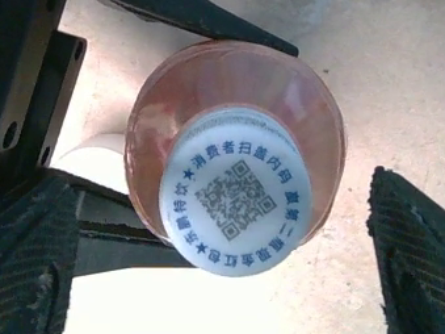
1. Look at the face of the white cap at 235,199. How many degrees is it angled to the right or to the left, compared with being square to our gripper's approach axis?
1 degree to the left
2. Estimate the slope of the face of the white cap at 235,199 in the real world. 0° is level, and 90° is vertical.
1 degree
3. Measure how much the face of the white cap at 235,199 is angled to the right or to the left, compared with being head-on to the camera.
0 degrees
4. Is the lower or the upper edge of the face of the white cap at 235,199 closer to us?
the upper edge
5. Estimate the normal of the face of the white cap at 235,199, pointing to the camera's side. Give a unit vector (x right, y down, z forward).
[-0.03, 0.22, -0.97]
